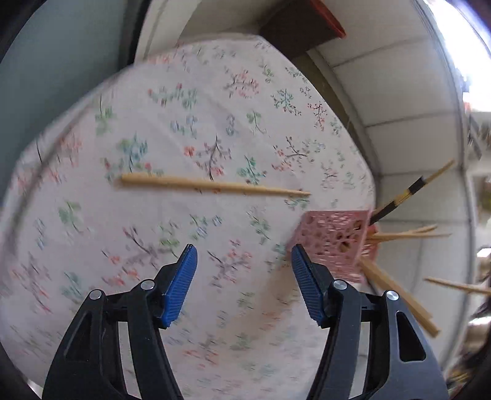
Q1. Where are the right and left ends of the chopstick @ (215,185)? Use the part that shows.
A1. (310,195) and (120,178)

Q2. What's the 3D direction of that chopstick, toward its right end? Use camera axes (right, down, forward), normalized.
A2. (0.82, 0.04, 0.57)

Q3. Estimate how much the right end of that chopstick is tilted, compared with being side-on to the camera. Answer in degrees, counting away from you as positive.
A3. 33

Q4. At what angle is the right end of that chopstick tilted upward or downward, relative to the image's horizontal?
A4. 5 degrees downward

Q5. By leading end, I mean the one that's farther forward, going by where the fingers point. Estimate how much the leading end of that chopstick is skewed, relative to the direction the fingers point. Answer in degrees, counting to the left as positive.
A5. -57

